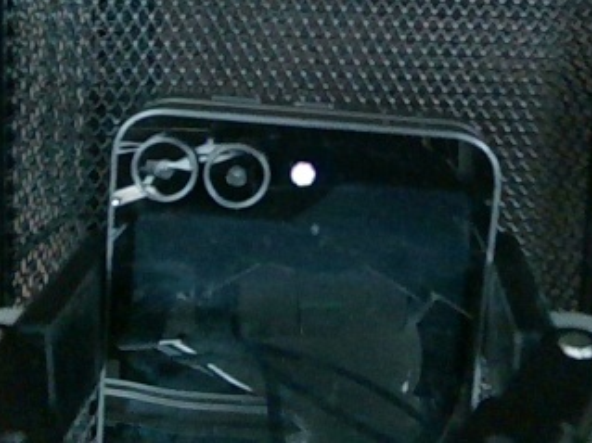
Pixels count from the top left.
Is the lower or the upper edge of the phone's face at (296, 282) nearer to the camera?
the upper edge
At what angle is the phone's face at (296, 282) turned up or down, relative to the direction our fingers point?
3° up
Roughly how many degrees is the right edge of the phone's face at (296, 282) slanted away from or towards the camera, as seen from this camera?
3° towards the camera
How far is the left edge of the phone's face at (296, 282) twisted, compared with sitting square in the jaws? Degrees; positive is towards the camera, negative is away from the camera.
1
